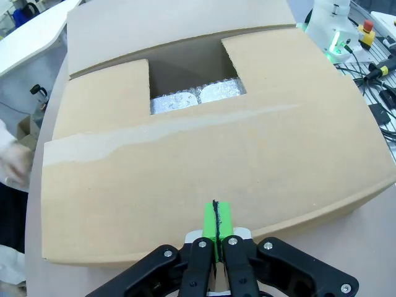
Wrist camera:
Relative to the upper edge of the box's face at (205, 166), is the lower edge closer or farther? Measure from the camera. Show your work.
Normal (right, down, forward): x=-0.09, y=-0.41, z=-0.91
Result: closer
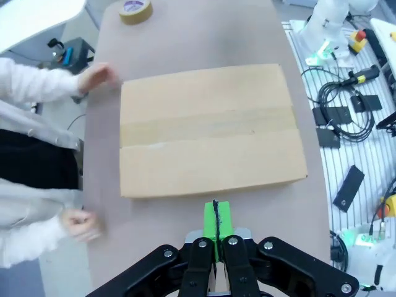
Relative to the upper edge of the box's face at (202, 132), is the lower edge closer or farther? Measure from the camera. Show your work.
Normal (right, down, forward): x=-0.05, y=-0.24, z=-0.97
Result: closer
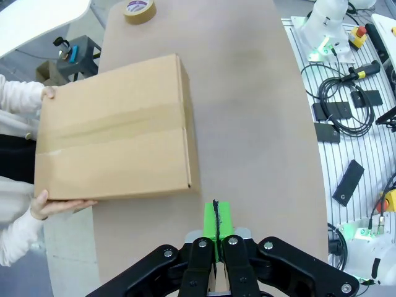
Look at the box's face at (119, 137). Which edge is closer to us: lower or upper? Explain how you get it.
Normal (right, down, forward): x=-0.16, y=-0.21, z=-0.96
Result: lower
